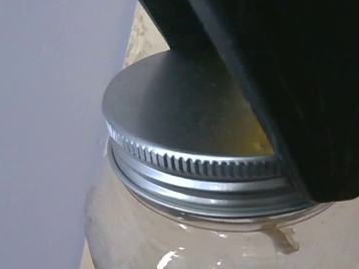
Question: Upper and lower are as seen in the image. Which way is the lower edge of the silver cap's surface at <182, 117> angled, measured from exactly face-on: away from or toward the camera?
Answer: Toward

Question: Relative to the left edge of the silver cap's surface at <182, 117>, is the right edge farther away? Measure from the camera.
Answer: No

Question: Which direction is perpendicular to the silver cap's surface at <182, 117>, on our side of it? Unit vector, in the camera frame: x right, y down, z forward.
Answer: x=-0.12, y=-0.86, z=-0.50

